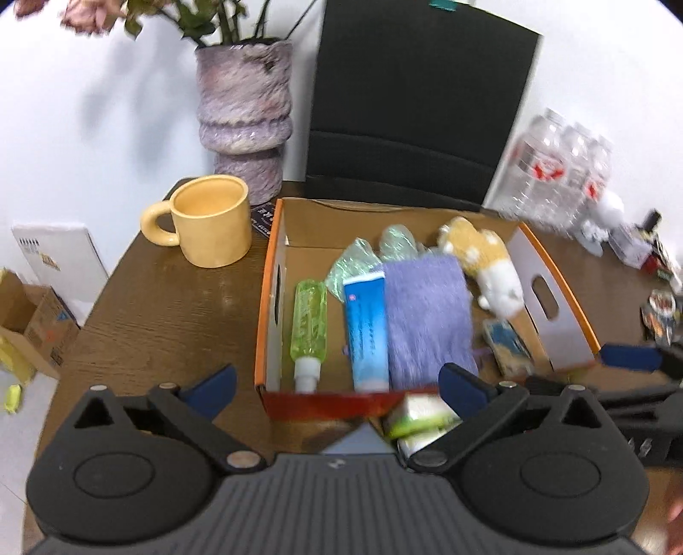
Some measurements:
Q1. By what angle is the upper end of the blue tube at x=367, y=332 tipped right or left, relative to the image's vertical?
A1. Left by 4 deg.

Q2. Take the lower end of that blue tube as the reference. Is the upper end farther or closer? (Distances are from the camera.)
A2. Farther.

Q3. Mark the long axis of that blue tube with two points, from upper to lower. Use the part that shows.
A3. x=362, y=272 and x=371, y=393

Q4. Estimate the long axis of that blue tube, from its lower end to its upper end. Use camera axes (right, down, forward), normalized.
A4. (-0.01, -0.70, 0.71)

